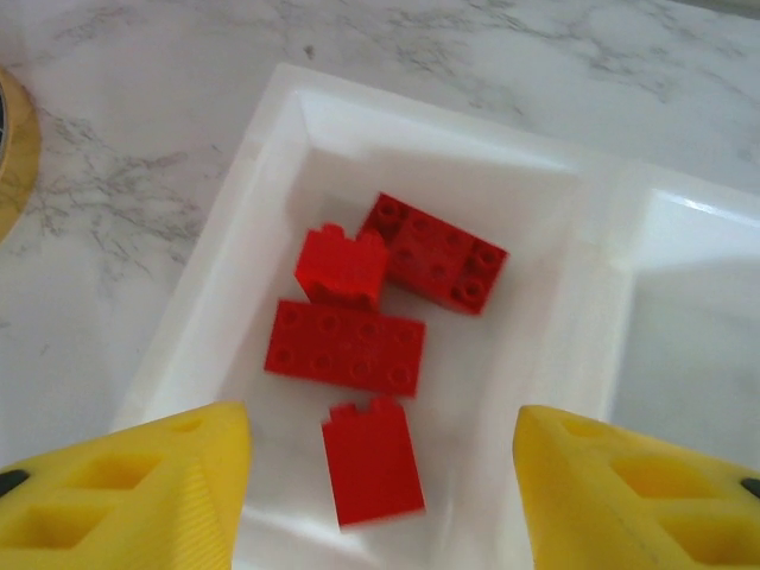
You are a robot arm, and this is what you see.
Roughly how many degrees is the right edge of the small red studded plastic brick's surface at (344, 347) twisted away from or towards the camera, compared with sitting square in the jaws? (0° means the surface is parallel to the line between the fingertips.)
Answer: towards by 1°
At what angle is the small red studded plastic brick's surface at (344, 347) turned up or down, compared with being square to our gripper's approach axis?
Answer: up by 43°
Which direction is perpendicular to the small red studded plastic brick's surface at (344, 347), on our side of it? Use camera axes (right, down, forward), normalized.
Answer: x=-0.03, y=-0.23, z=-0.97
